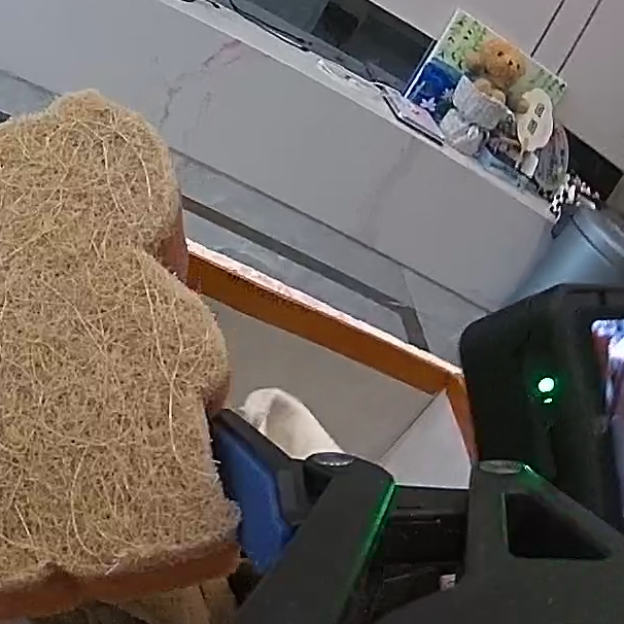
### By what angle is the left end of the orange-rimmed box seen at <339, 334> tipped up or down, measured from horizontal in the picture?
25° up.

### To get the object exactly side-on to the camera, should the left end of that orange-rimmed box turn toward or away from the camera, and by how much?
Turn it 27° away from the camera.

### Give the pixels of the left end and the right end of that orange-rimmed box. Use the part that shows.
<182, 262> and <494, 406>

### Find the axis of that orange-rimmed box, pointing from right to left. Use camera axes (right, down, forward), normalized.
(-0.84, -0.38, -0.39)

